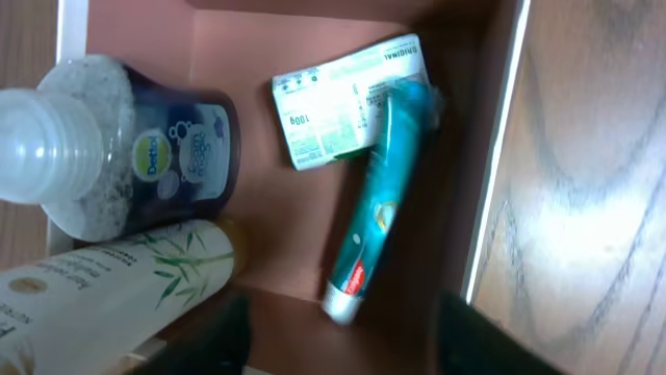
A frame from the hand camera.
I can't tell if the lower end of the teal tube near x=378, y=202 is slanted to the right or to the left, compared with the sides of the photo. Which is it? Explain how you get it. Ends: lower x=337, y=322; upper x=419, y=82
Result: Left.
